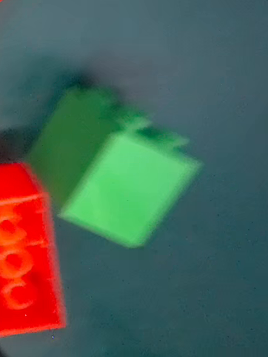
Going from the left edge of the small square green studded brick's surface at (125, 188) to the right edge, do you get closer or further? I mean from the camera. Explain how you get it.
Normal (right, down, forward): x=0.48, y=0.56, z=-0.68
Result: Further
